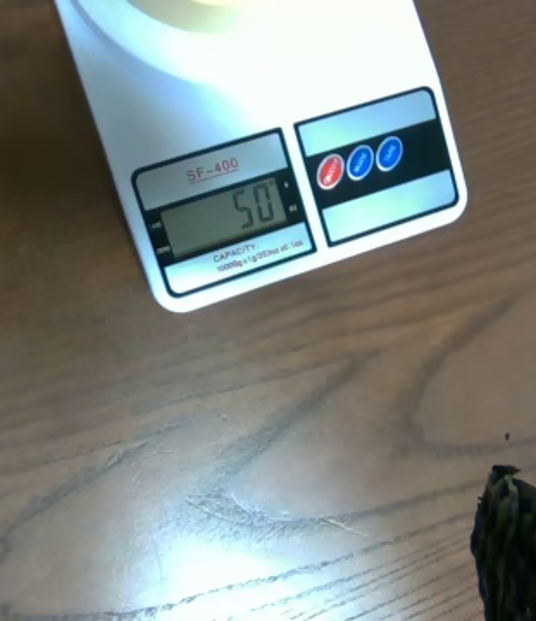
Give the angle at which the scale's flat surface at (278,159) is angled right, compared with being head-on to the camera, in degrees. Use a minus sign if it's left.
17
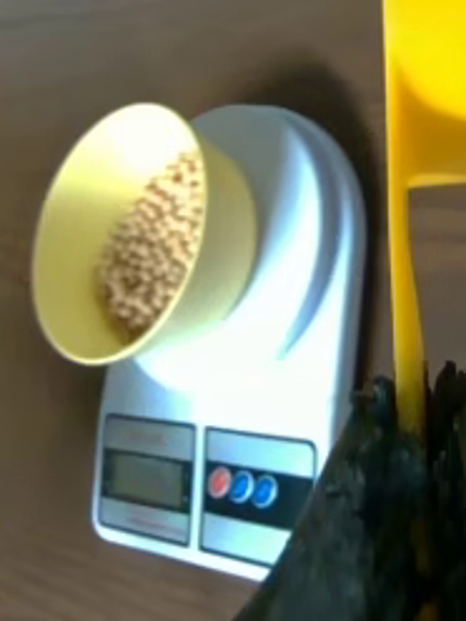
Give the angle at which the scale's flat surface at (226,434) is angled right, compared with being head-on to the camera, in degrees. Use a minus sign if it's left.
-44
